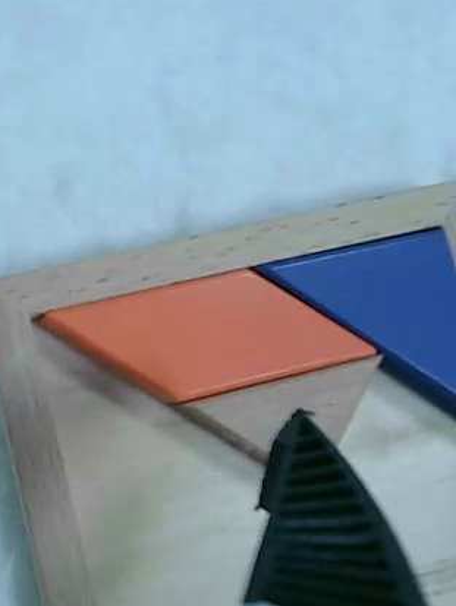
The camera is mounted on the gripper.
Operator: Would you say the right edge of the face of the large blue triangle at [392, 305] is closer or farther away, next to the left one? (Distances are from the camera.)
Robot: farther away
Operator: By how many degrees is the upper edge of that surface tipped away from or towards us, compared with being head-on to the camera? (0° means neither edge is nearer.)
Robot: away from us by 10°
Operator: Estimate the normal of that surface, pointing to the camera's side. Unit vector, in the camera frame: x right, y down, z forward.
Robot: [0.43, -0.14, -0.89]
